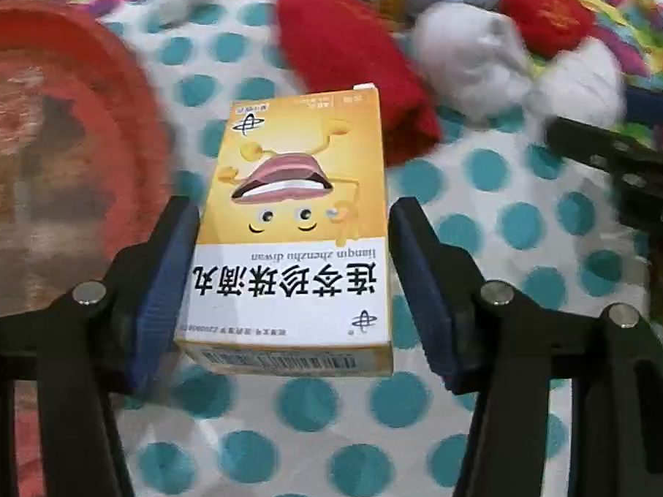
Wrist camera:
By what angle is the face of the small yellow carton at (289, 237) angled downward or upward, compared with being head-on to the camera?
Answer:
Up by 25 deg
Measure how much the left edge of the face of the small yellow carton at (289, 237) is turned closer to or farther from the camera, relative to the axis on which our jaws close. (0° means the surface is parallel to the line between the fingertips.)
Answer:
Farther by 11 deg
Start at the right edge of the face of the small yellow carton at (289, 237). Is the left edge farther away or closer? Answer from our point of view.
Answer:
Farther away
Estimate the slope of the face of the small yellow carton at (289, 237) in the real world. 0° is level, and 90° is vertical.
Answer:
9 deg
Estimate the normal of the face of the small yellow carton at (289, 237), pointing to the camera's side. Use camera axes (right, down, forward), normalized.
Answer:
x=-0.11, y=-0.39, z=-0.92
